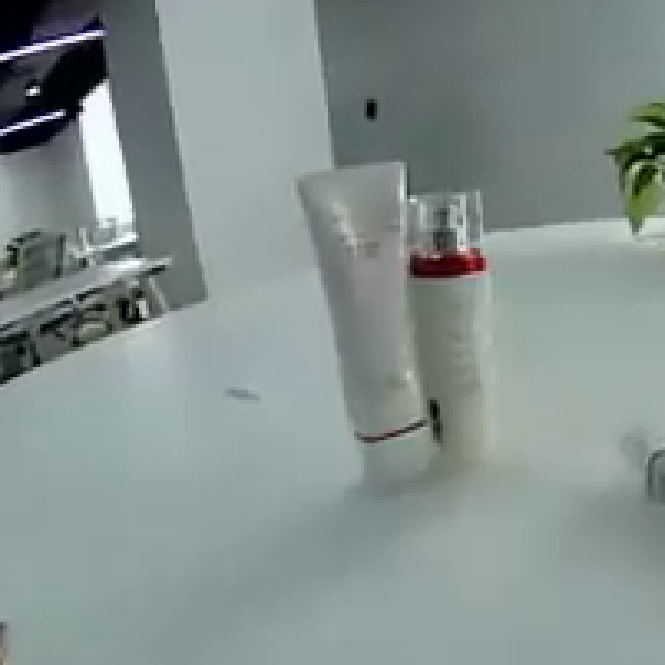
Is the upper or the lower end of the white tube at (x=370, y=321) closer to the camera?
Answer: The upper end.
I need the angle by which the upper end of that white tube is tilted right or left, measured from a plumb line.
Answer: 1° left.
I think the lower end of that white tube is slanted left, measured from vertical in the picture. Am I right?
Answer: No.
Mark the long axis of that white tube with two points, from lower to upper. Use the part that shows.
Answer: (x=396, y=477) and (x=345, y=168)
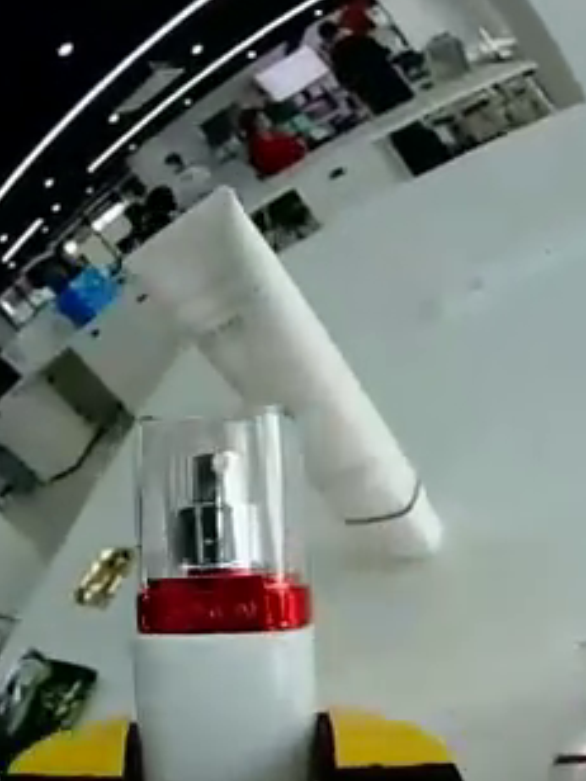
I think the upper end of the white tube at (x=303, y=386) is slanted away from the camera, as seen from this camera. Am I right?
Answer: No.
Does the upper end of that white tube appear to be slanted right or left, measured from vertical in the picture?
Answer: Left.
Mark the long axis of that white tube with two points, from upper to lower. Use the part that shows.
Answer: (x=174, y=221) and (x=423, y=558)
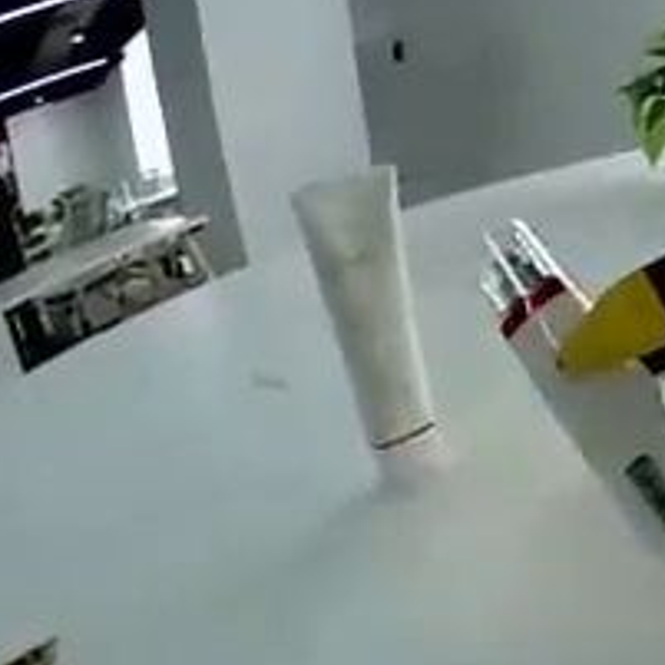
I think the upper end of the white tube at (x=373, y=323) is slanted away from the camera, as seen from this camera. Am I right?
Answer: No.
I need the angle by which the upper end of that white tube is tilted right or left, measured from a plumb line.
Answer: 1° left.
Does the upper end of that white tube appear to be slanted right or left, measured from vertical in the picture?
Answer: Left.
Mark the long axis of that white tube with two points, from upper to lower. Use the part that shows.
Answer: (x=338, y=176) and (x=413, y=470)
